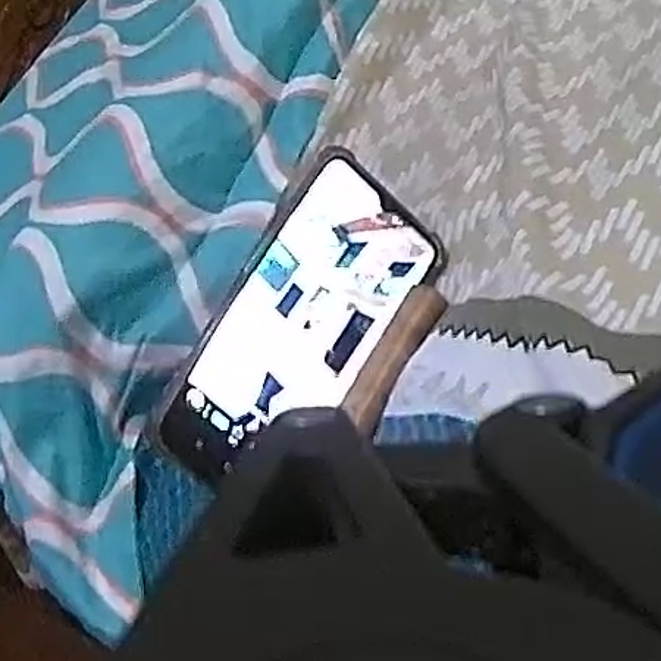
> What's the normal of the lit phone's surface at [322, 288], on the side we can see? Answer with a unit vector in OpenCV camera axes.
[0.24, 0.03, -0.97]
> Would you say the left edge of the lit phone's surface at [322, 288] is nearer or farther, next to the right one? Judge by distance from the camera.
Nearer
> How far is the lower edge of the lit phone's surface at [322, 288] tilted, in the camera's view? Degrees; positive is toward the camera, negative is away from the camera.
0
